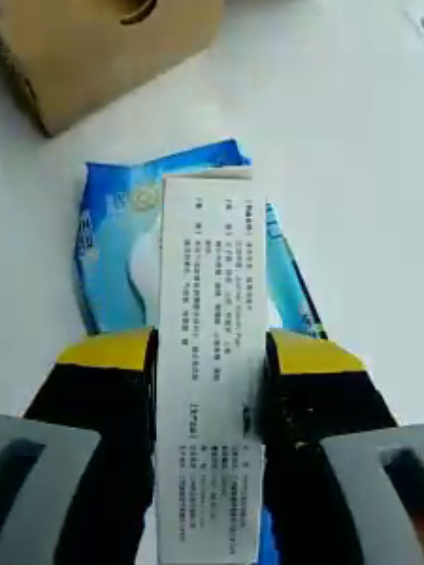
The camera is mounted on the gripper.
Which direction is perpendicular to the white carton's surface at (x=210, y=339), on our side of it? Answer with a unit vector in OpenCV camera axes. [0.07, -0.05, -1.00]
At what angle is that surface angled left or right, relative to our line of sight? Right by 3°.
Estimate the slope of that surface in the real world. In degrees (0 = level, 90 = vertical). 7°.
